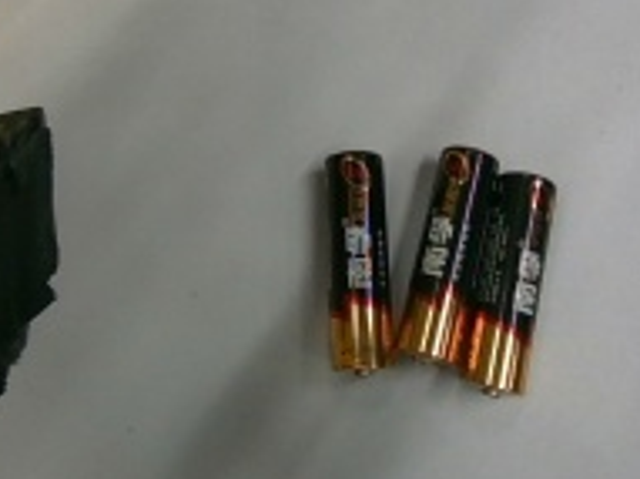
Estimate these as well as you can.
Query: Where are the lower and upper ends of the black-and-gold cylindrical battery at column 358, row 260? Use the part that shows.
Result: column 361, row 373 and column 356, row 152
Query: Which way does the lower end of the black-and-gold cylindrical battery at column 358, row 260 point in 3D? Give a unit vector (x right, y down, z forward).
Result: (0.01, 0.99, -0.12)
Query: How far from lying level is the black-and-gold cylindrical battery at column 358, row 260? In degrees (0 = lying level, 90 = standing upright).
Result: 3°
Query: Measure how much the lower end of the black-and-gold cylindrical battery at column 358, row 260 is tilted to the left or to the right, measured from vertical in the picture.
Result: 1° to the right
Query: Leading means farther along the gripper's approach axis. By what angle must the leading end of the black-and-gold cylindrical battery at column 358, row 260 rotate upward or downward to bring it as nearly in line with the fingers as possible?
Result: turn it 57° downward
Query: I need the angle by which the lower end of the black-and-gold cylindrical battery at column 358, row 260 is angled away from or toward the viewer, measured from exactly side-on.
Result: 6° toward the viewer
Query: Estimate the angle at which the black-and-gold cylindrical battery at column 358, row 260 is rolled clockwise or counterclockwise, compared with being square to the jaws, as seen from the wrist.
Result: 0°
